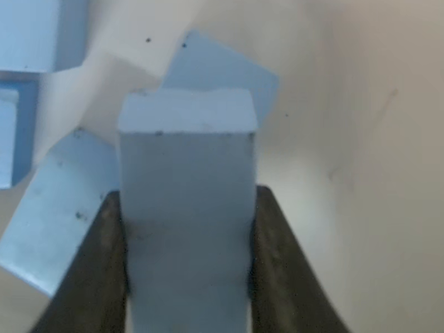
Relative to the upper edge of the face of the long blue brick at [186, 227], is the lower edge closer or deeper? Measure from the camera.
deeper
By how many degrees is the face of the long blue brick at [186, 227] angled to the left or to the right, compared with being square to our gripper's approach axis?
right by 2 deg
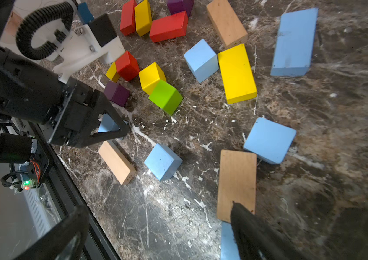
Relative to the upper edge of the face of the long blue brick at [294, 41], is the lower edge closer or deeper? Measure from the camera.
closer
